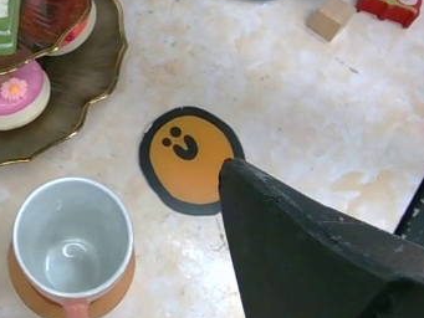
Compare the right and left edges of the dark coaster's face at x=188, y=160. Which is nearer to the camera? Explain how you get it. Normal (right, down, forward): (0.21, -0.41, -0.89)
Result: Left
